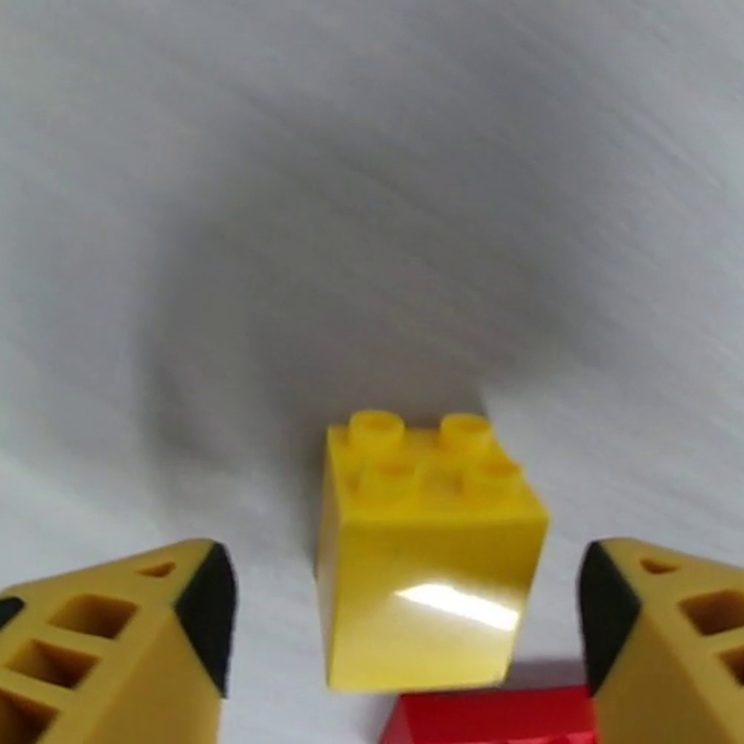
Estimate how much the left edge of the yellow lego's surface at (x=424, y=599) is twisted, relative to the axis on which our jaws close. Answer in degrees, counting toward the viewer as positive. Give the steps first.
Normal (right, down, forward): x=0.10, y=0.31, z=-0.94
Line between the fingertips: x=1.00, y=0.00, z=-0.01
Result: 7

